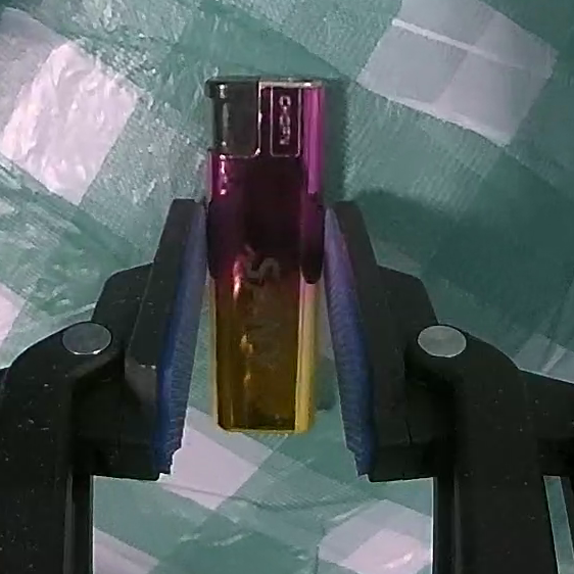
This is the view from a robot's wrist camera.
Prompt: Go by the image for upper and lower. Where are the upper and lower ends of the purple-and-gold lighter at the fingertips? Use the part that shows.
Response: (264,78) and (262,433)

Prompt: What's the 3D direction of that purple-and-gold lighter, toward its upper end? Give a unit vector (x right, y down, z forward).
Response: x=0.01, y=-0.96, z=-0.30

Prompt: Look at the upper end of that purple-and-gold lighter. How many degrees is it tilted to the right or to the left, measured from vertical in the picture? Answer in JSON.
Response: {"direction": "none", "degrees": 0}

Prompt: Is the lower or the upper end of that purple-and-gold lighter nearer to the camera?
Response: upper

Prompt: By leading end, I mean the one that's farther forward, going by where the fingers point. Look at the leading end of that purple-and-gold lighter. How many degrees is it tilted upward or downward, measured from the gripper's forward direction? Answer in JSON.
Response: {"direction": "up", "degrees": 72}

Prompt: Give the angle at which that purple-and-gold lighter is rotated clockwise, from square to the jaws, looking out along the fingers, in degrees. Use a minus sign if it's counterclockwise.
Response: 0

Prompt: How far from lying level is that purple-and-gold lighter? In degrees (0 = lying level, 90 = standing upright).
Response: 8°

